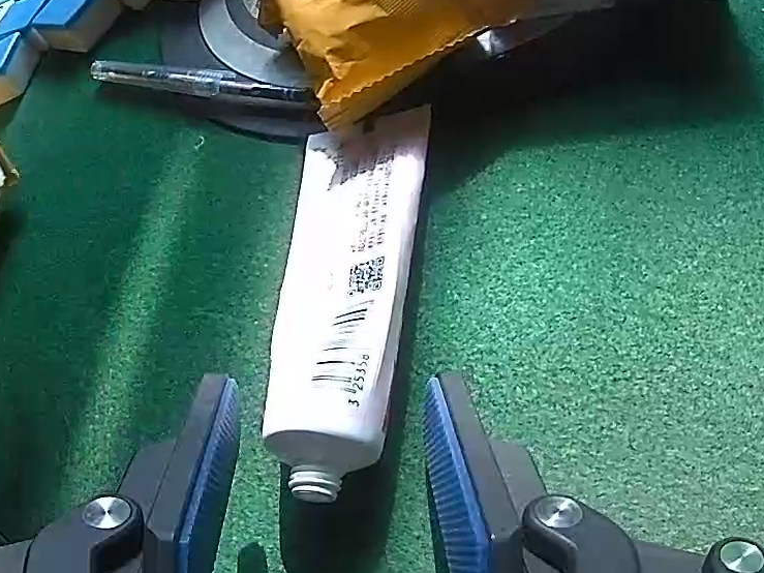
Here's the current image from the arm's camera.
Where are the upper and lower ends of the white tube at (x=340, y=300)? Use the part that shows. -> (x=367, y=97) and (x=311, y=502)
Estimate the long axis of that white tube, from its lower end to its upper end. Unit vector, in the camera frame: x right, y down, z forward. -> x=0.08, y=-0.82, z=0.56
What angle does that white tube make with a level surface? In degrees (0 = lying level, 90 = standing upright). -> 8 degrees
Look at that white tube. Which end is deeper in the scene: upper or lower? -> Upper
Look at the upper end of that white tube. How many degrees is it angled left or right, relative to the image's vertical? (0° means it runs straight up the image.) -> 8 degrees right
